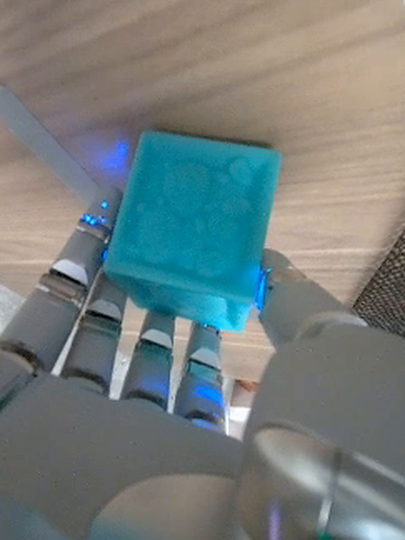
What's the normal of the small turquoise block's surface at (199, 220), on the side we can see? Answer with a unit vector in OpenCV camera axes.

[0.00, -0.31, -0.95]

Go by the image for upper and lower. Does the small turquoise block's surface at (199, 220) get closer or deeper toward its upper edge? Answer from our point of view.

deeper

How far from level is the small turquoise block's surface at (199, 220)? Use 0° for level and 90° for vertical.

82 degrees

